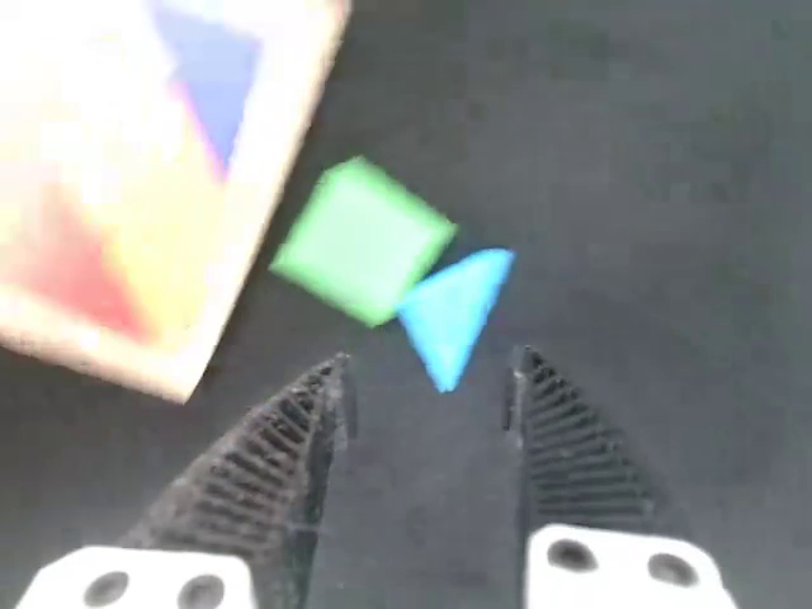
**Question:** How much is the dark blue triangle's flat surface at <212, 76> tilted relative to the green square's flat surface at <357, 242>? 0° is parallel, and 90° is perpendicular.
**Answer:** 3°.

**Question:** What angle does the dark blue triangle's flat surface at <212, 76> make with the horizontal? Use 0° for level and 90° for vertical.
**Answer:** 4°.

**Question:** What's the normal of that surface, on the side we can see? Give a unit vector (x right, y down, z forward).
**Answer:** x=0.15, y=0.19, z=-0.97

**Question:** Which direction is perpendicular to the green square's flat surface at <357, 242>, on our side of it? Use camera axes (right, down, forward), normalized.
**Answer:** x=0.13, y=0.23, z=-0.96

